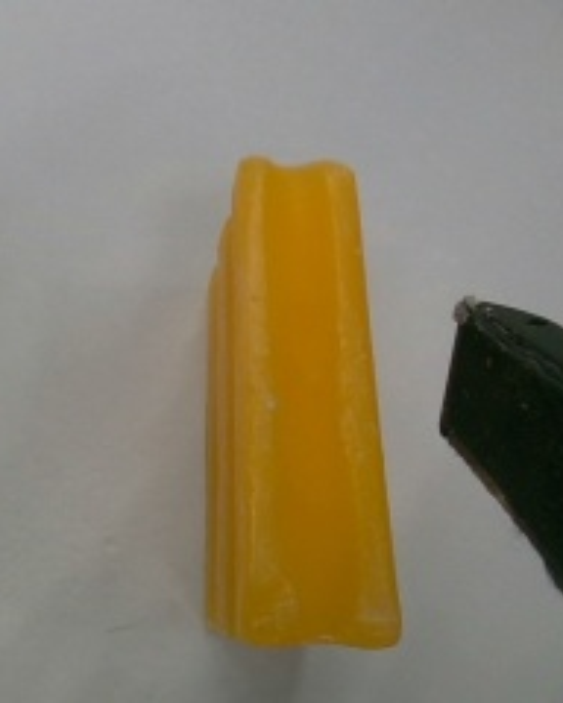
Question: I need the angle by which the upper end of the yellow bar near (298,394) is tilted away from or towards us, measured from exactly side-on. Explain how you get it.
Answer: Ends: upper (293,155); lower (302,645)
Axis, lower to upper (right, down, forward): x=-0.01, y=-0.93, z=0.36
Result: away by 20 degrees

